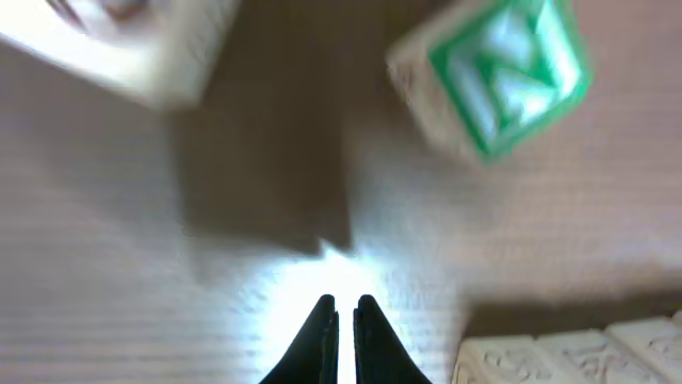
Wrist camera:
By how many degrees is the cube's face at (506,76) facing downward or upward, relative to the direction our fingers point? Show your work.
Normal (right, down, forward): x=0.12, y=0.32, z=-0.94
Fingers: x=0.01, y=-0.44, z=0.90
Result: Up by 8 deg
